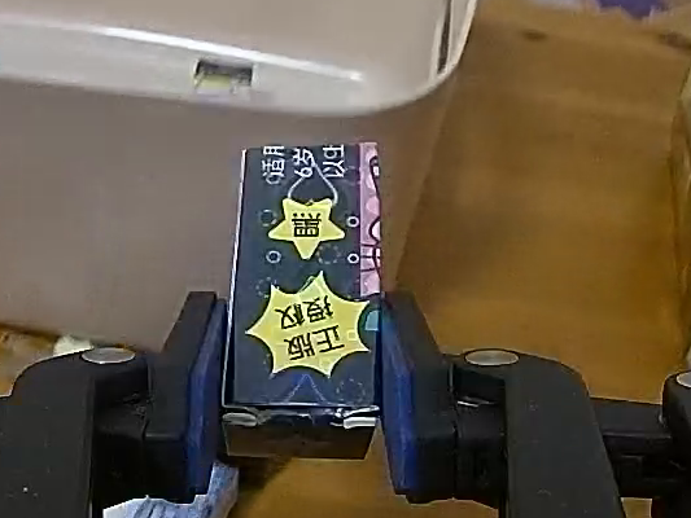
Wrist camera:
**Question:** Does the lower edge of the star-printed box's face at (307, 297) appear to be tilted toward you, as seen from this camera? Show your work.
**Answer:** Normal (right, down, forward): x=0.05, y=-0.64, z=-0.76
Result: yes

